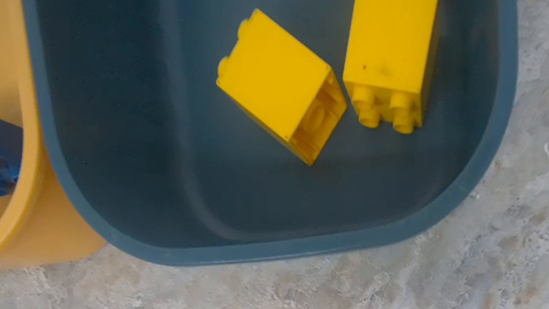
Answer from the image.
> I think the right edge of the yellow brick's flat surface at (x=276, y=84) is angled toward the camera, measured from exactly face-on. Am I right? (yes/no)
Yes
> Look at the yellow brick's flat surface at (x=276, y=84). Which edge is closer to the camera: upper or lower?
Lower
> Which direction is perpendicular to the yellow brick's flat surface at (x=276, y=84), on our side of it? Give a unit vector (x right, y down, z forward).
(-0.30, -0.31, -0.90)
